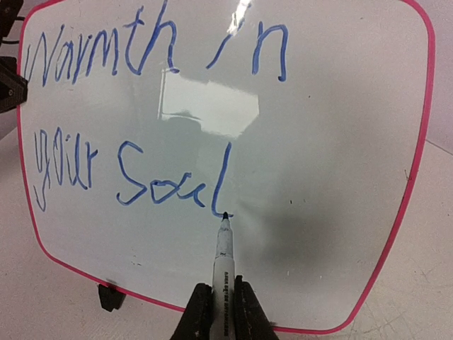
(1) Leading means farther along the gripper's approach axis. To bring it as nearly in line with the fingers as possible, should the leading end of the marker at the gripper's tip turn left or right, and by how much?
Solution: Turn it left by 2 degrees
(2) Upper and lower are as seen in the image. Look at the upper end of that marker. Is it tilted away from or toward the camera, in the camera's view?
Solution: Away
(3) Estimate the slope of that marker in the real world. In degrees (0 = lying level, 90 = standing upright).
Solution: 30 degrees
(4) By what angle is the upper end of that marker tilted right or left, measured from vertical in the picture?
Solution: Right by 2 degrees
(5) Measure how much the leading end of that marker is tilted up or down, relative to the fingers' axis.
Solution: Down by 7 degrees
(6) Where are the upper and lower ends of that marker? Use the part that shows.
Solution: column 225, row 212 and column 221, row 339
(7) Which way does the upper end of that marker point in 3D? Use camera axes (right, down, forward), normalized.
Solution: [0.01, -0.33, 0.95]
